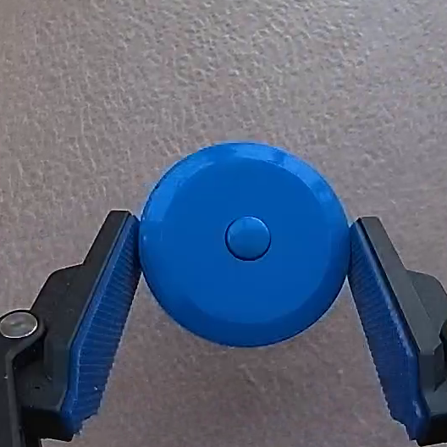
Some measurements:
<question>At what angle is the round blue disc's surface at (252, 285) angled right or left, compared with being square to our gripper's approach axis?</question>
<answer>4 deg right</answer>
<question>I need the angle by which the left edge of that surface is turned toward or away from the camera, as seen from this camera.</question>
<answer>5 deg toward</answer>
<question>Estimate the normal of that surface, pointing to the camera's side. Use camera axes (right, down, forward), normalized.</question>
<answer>(0.03, -0.14, -0.99)</answer>
